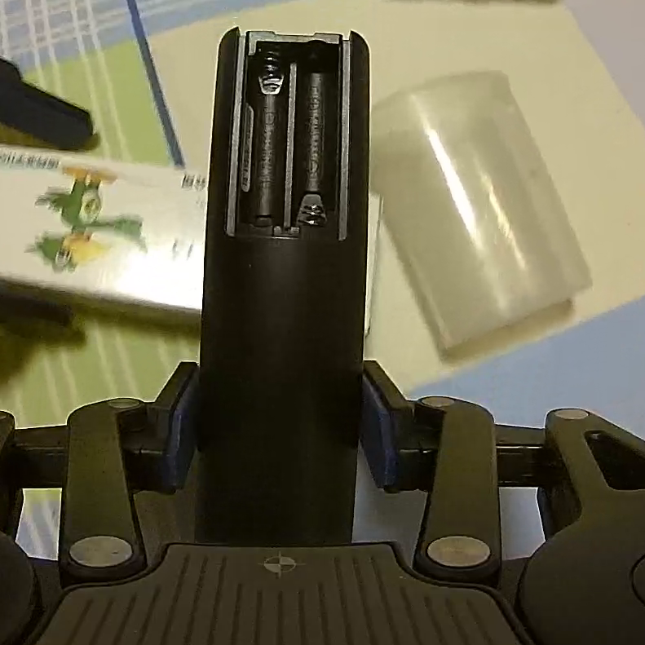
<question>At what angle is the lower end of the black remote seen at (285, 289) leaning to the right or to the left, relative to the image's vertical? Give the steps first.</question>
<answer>Ends: lower (265, 548); upper (304, 29)
Result: left by 4 degrees</answer>
